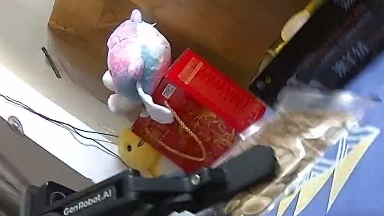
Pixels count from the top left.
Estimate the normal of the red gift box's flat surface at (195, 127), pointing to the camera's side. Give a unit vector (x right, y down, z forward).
[-0.36, 0.48, -0.80]
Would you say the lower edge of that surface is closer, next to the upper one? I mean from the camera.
No
